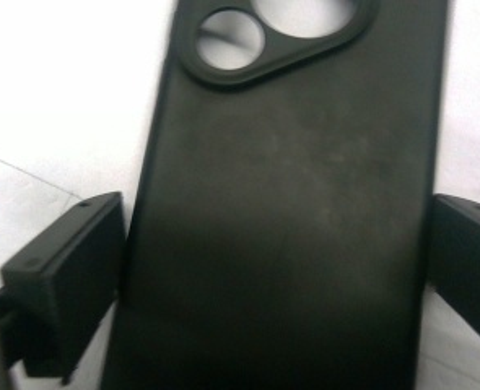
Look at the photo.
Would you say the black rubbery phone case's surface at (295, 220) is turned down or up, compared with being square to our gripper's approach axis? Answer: up
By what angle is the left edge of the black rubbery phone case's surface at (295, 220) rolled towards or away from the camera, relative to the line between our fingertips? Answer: away by 3 degrees
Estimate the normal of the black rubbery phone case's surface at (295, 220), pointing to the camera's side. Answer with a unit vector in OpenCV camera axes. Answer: x=-0.05, y=-0.13, z=-0.99
